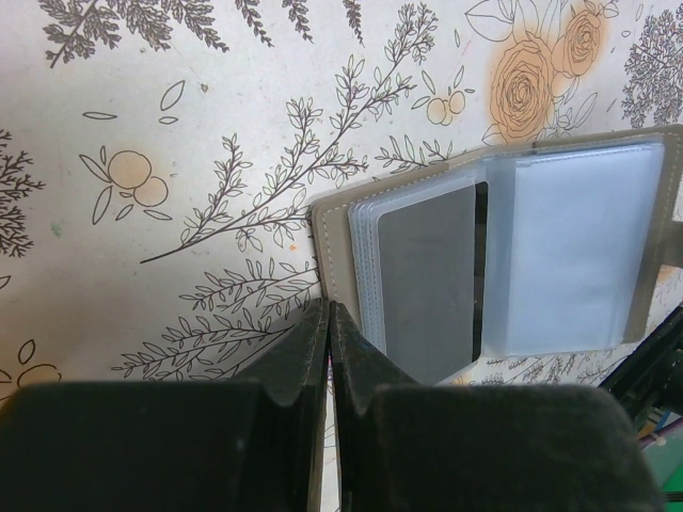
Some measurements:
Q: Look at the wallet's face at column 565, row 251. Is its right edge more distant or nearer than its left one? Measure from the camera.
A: More distant
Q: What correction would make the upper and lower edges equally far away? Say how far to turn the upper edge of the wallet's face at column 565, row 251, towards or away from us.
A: Turn it 27° away from us
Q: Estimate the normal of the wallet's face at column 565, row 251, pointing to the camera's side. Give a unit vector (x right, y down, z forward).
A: (0.08, 0.40, -0.91)
